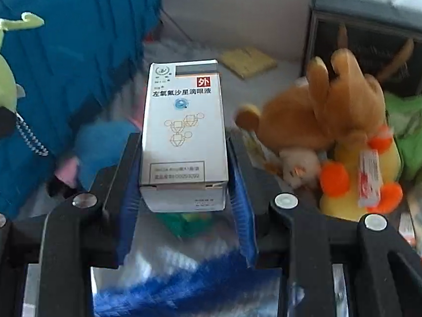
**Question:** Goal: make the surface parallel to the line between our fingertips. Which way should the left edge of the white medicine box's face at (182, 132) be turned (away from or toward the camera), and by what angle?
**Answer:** turn it toward the camera by 5°

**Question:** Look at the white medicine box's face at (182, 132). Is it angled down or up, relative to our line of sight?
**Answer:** up

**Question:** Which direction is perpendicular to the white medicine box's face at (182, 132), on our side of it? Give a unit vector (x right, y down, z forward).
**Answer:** [0.00, -0.45, -0.90]

